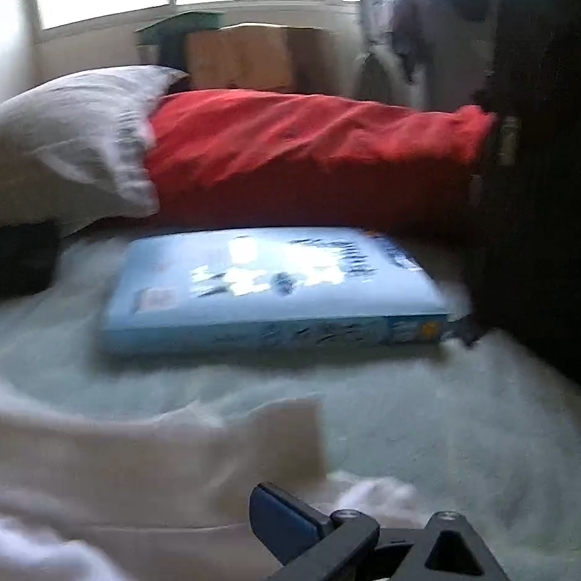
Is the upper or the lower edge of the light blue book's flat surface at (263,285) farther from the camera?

Upper

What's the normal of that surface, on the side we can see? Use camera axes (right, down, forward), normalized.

(0.01, -0.88, -0.47)

